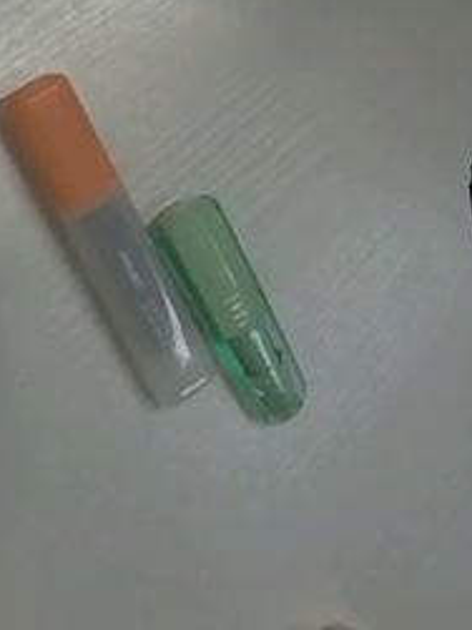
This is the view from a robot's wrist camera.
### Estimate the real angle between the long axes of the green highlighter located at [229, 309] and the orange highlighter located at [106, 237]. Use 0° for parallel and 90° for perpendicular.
1 degree

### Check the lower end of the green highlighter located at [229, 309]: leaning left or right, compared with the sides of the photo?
right

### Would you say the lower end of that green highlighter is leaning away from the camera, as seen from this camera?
yes

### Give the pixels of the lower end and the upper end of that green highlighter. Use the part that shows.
[286, 419] and [175, 203]

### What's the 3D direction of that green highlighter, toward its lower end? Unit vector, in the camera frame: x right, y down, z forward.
[0.44, 0.83, 0.36]

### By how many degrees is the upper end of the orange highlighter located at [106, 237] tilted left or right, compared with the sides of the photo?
27 degrees left

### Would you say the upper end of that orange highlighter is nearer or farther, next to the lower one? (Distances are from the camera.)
nearer

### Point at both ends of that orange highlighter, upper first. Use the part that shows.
[28, 82] and [186, 397]

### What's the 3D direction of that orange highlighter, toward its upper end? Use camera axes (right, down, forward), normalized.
[-0.42, -0.83, -0.36]

